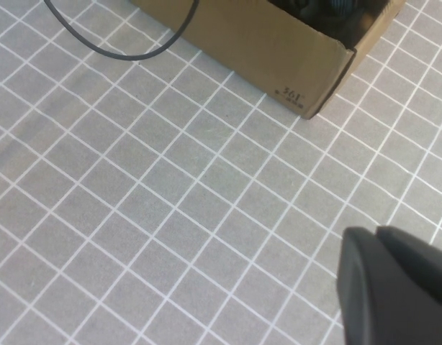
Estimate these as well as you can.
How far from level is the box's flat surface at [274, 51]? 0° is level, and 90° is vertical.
89 degrees
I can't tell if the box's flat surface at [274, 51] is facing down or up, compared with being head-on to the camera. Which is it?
down
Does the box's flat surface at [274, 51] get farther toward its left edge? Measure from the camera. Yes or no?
yes
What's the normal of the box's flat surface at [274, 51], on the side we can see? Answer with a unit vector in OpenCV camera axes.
[-0.57, 0.73, -0.38]
